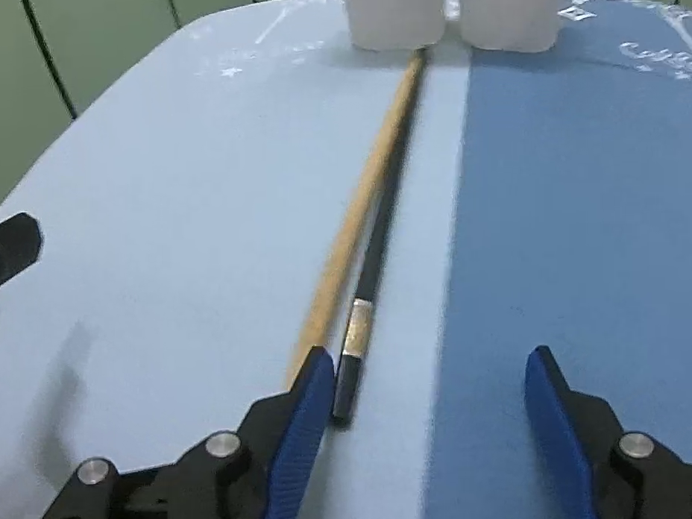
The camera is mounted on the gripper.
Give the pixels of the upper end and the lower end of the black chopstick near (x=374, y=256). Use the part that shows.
(x=416, y=87) and (x=338, y=426)
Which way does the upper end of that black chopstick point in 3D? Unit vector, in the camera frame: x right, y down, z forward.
(0.21, -0.75, 0.62)
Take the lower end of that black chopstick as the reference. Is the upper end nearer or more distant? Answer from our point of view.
more distant
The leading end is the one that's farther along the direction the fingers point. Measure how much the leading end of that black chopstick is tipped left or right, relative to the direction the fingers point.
6 degrees right
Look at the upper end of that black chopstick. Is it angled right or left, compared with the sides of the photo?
right
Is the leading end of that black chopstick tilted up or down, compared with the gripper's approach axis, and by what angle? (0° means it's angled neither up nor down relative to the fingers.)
33 degrees up
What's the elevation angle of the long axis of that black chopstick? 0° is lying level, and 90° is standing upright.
1 degree
